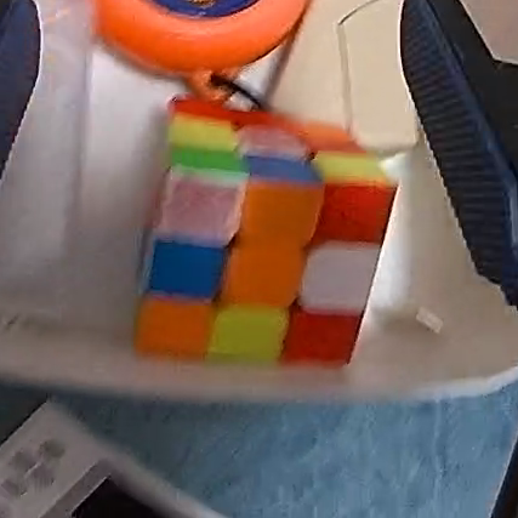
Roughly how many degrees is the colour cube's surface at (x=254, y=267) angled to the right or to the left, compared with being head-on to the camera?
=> to the right by 7 degrees
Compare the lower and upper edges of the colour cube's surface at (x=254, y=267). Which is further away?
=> the lower edge
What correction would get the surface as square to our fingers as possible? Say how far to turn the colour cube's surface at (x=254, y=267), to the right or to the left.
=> turn it to the left by 4 degrees
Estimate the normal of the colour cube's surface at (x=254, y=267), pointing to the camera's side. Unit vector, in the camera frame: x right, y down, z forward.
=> x=0.12, y=0.44, z=-0.89
